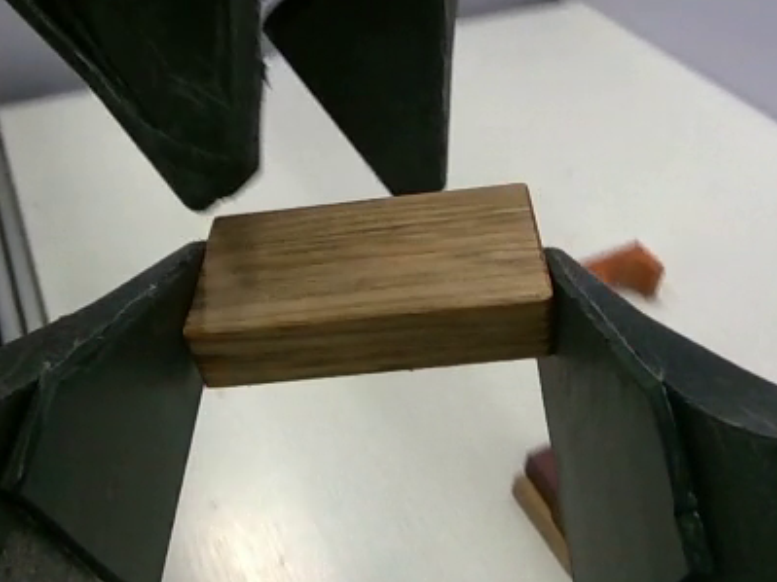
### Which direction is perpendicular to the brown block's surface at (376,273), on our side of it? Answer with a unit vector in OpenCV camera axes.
[-0.12, -0.61, -0.78]

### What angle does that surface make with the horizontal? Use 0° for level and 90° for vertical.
13 degrees

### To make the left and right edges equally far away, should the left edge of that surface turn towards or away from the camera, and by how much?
Turn it towards the camera by 10 degrees

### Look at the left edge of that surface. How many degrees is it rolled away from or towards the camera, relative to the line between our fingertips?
Away from the camera by 6 degrees

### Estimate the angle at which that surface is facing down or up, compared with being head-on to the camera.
Up by 39 degrees

